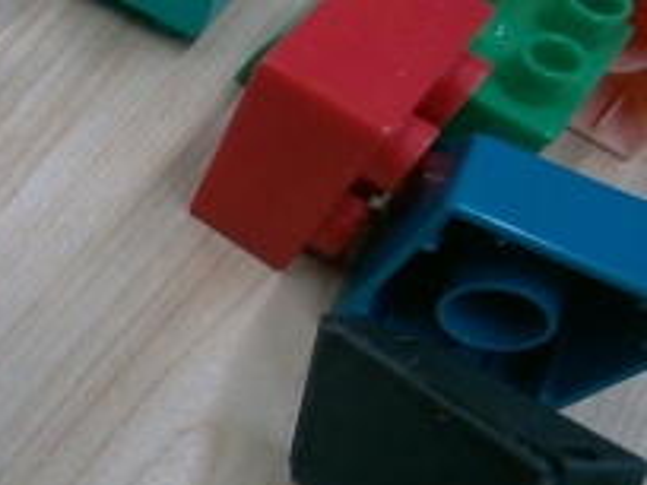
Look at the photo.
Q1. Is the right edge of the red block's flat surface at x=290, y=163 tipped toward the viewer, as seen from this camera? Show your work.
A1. Normal (right, down, forward): [-0.39, 0.61, -0.69]
Result: Yes.

